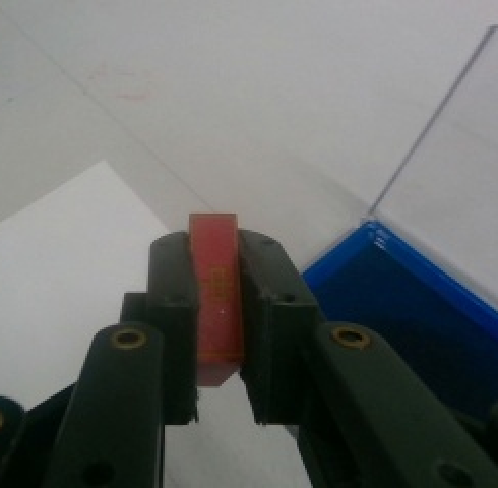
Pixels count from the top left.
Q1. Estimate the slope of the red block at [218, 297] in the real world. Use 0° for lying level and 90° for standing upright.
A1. 4 degrees

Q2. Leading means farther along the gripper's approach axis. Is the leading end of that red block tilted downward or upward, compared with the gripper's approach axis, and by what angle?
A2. Up by 43 degrees

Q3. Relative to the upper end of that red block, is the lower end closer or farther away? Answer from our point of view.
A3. Closer

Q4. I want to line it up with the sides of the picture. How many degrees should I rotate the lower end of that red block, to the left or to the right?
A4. Turn it left by 4 degrees

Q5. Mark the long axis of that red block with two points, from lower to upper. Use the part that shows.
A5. [224, 385] and [211, 213]

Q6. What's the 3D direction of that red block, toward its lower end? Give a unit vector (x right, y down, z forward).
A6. [0.10, 0.88, -0.47]

